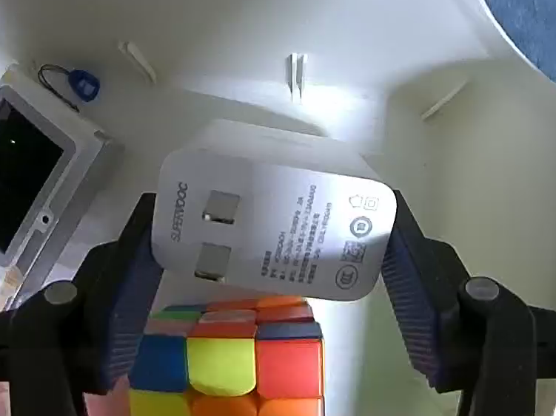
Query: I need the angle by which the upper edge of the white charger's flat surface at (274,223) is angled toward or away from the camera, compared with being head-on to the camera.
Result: 20° toward
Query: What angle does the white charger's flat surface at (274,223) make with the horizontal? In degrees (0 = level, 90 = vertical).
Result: 18°
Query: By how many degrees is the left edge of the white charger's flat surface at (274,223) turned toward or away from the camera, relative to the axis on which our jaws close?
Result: 0°
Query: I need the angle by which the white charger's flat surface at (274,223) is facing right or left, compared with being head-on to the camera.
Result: 0°
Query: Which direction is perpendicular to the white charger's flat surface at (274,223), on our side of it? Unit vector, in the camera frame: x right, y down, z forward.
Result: (0.01, 0.31, -0.95)
